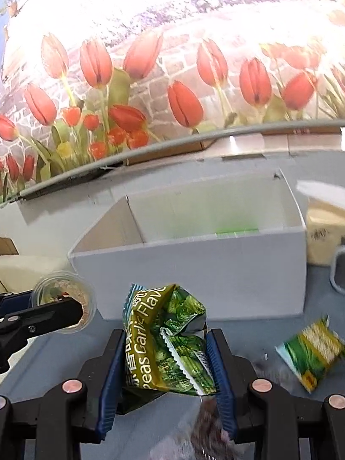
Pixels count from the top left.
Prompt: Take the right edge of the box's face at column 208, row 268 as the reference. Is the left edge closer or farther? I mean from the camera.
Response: Farther

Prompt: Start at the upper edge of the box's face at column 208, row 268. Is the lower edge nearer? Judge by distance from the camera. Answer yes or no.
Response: No

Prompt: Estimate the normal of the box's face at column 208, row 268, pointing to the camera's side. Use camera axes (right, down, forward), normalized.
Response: x=-0.22, y=0.50, z=-0.84

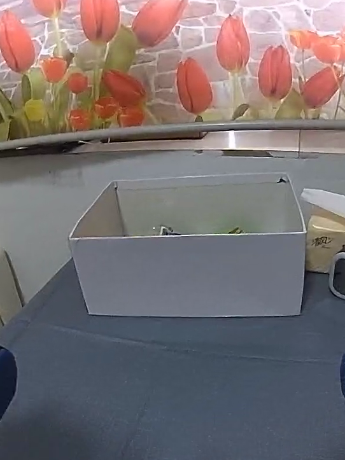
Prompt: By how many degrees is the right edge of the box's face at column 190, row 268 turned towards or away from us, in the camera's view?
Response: 7 deg towards

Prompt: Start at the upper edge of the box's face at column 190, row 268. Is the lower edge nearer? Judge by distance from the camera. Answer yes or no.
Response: No

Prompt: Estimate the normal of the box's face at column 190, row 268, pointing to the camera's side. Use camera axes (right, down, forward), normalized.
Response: x=-0.14, y=0.47, z=-0.87

